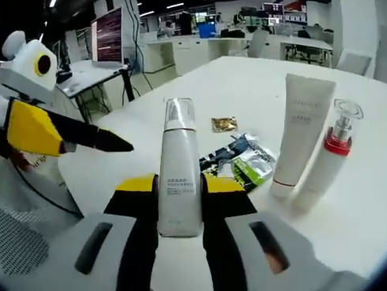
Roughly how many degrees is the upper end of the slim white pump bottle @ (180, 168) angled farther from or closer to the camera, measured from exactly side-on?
31° farther from the camera.
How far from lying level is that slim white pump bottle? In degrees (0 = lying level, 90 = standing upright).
16°.
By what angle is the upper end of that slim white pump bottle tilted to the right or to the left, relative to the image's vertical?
1° to the left.
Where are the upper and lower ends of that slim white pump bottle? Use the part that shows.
(180, 97) and (181, 237)
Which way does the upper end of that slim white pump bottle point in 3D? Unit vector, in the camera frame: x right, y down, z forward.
[-0.06, -0.84, 0.54]
